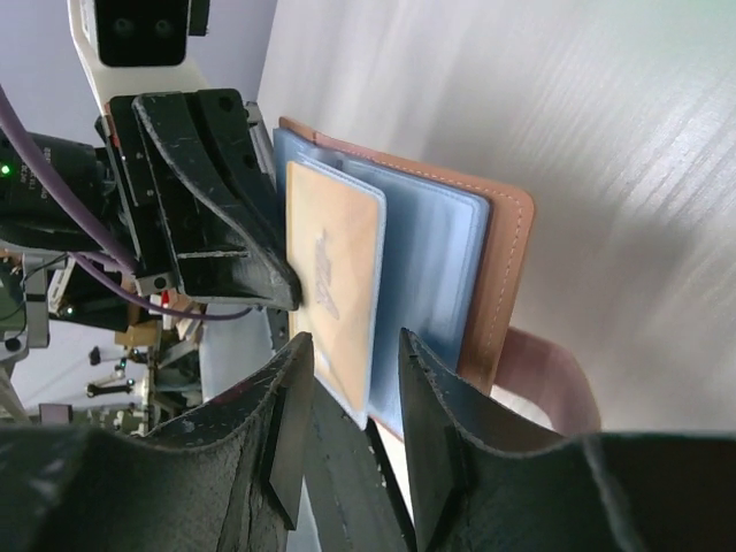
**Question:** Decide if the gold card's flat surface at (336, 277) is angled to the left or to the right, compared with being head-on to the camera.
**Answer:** To the left.

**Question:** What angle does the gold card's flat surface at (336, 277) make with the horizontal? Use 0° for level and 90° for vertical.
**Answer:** 18 deg.

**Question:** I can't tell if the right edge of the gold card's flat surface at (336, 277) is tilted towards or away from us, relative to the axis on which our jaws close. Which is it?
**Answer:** Towards us.

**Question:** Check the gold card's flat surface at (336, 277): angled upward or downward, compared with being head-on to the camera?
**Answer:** Downward.

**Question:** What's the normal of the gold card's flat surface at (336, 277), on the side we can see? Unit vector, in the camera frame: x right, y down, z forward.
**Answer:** [-0.79, 0.21, -0.57]

